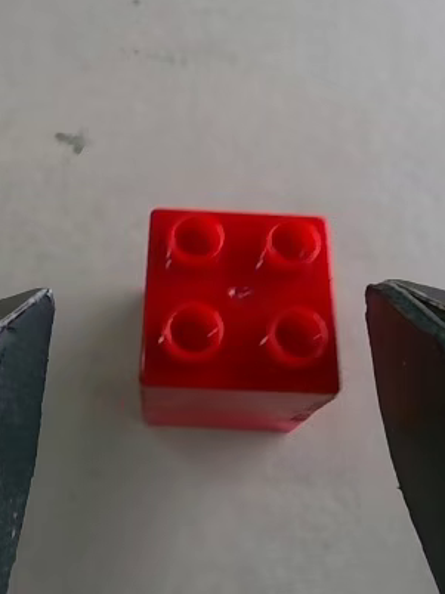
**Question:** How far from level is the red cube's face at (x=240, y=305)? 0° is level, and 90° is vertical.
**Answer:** 1°.

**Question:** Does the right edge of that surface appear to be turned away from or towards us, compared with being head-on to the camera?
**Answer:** Away.

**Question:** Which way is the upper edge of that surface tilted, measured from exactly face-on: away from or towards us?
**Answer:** Away.

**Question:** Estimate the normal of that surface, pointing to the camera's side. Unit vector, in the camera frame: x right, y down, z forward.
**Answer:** x=0.11, y=-0.36, z=-0.93

